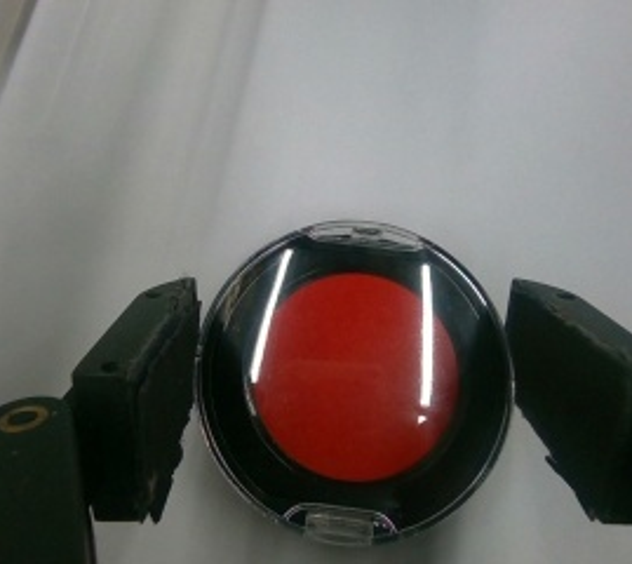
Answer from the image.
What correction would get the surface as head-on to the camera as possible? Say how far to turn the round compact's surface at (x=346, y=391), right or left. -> turn it left by 3°
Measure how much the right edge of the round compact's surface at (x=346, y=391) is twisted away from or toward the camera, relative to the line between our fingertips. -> toward by 1°
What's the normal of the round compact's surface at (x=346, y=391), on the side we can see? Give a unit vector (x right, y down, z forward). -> (0.00, -0.27, -0.96)
